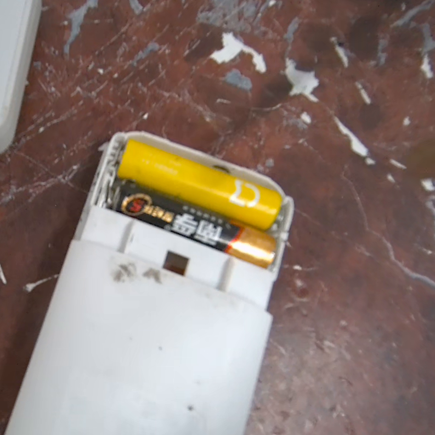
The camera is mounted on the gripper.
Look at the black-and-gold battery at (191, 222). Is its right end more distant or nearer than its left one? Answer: More distant.
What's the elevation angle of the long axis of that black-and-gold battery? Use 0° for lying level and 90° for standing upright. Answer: 1°.
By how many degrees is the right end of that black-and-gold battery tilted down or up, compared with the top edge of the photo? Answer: Down by 22°.
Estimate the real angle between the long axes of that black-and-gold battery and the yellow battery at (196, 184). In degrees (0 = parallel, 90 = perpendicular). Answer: 1°.
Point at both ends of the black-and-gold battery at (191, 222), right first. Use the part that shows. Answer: (275, 256) and (115, 192)
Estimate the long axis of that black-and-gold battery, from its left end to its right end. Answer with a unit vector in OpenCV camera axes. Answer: [0.89, 0.37, 0.24]
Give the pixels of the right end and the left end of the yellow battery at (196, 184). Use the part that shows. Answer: (276, 216) and (122, 155)
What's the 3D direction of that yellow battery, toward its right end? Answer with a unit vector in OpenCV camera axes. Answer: [0.89, 0.37, 0.26]
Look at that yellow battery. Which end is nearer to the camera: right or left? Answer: Left.
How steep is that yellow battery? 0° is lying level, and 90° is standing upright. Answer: 0°.
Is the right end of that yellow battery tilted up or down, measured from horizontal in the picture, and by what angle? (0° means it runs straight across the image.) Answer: Down by 21°.
